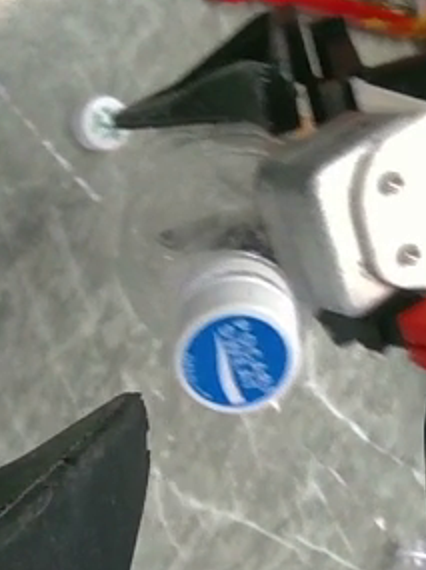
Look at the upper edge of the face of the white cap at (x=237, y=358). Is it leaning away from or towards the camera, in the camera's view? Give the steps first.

Normal (right, down, forward): x=0.00, y=0.19, z=-0.98
Result: towards

